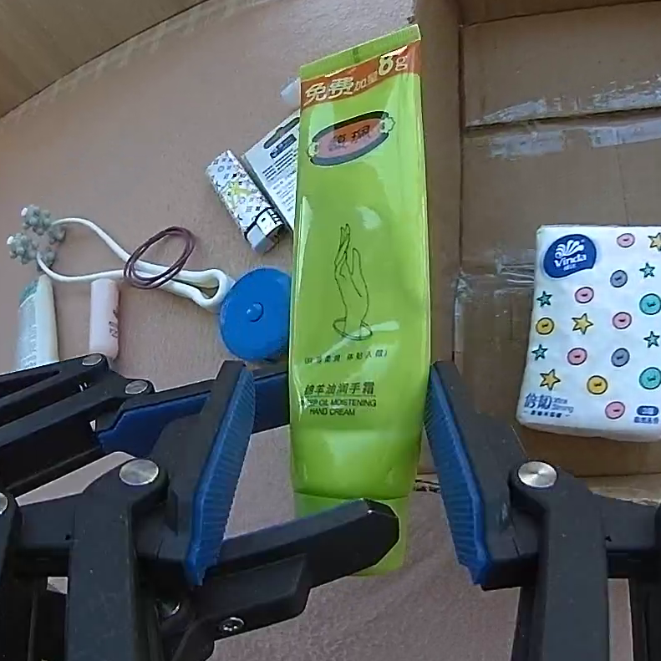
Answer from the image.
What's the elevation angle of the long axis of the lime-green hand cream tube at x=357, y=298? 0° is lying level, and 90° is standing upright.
5°

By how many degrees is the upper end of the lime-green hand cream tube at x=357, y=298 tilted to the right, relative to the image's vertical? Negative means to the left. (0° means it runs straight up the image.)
2

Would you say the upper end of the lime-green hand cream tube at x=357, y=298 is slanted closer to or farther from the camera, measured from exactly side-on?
Farther

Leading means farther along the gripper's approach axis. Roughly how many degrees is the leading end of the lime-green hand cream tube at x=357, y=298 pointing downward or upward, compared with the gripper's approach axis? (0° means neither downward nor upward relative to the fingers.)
56° up

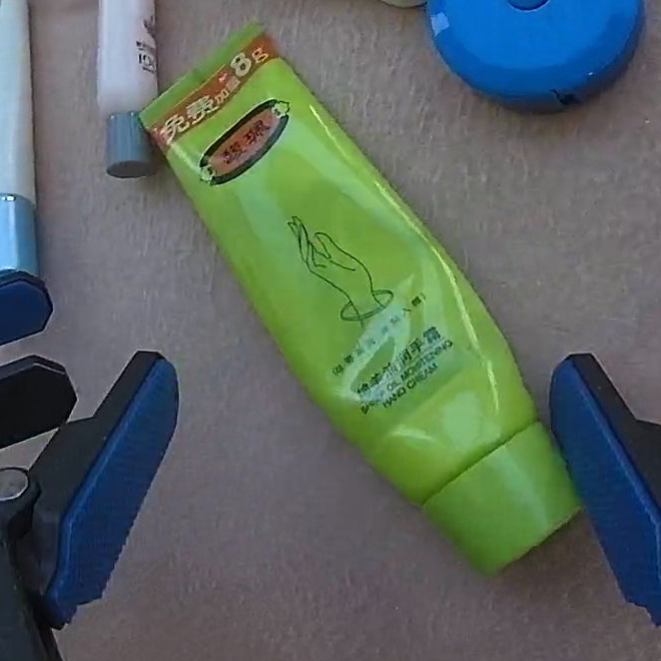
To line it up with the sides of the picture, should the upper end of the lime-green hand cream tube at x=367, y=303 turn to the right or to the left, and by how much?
Turn it 35° right

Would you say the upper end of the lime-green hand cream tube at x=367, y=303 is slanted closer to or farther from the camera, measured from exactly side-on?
Farther

